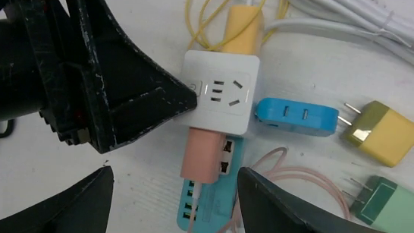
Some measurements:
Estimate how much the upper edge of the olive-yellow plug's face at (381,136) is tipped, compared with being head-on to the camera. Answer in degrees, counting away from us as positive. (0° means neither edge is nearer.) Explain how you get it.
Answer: Normal (right, down, forward): (-0.18, -0.09, -0.98)
Result: 1
